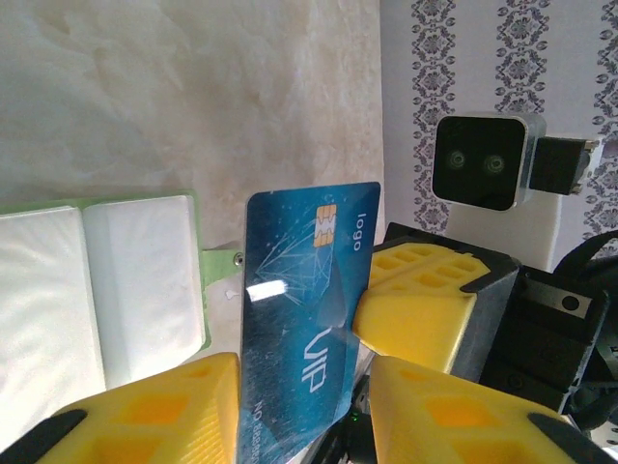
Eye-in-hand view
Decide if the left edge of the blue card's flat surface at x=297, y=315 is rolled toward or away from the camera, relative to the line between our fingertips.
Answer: toward the camera
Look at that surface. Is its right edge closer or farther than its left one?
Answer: farther
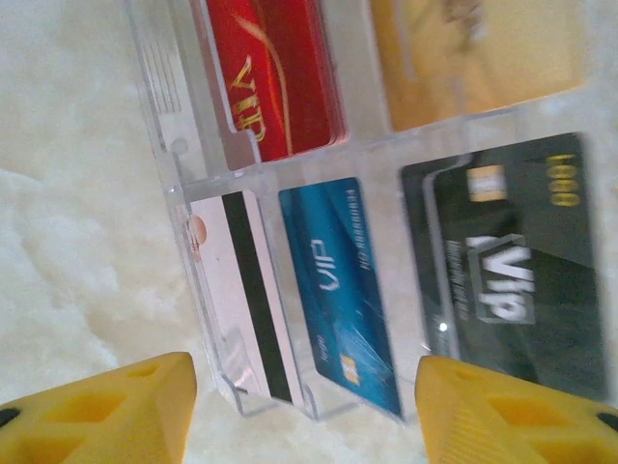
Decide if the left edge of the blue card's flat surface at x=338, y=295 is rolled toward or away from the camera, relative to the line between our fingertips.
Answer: away from the camera
